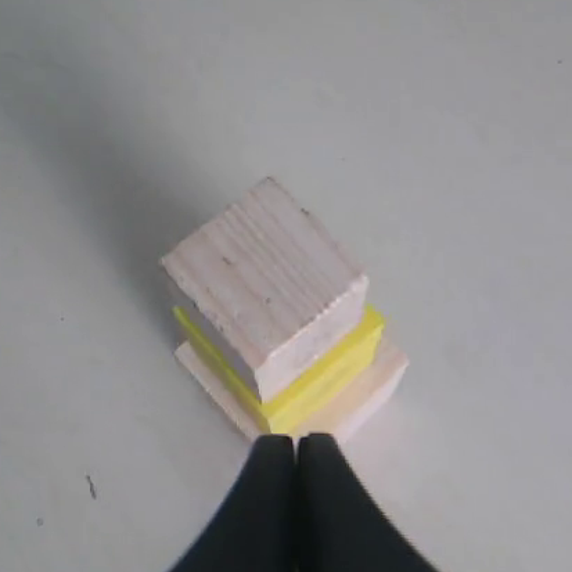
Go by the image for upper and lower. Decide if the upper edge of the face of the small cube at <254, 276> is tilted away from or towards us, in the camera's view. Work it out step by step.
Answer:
Normal (right, down, forward): x=-0.05, y=-0.31, z=-0.95
Result: Away from us
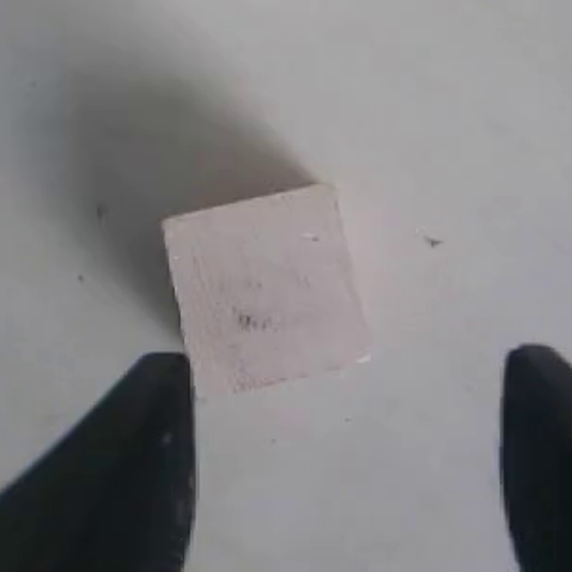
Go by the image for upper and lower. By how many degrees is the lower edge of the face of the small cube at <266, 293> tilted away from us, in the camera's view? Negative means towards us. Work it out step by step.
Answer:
Normal (right, down, forward): x=-0.02, y=0.03, z=-1.00
Result: 2
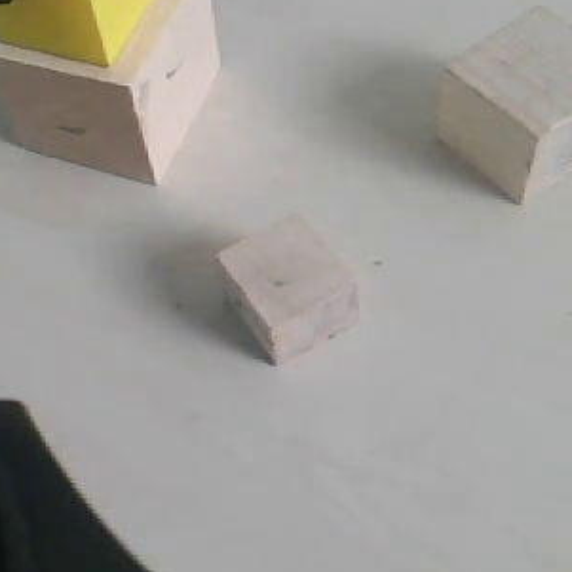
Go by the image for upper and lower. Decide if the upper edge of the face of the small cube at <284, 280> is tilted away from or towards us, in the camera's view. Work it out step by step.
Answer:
Normal (right, down, forward): x=-0.05, y=-0.46, z=-0.88
Result: Away from us
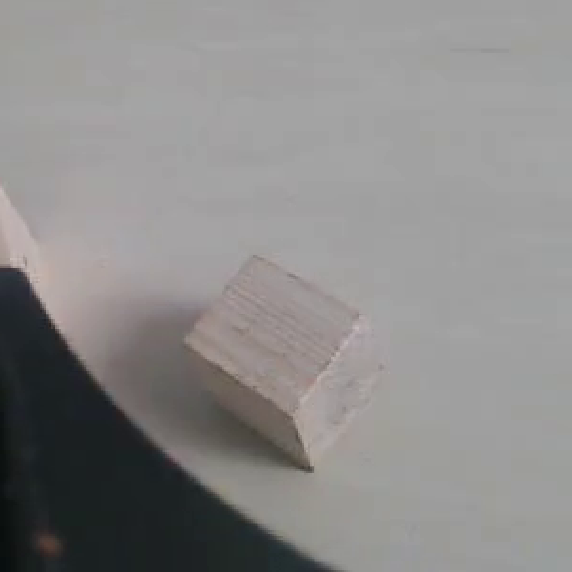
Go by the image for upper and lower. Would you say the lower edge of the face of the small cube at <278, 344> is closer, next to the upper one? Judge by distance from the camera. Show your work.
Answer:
Normal (right, down, forward): x=-0.17, y=-0.50, z=-0.85
Result: Yes
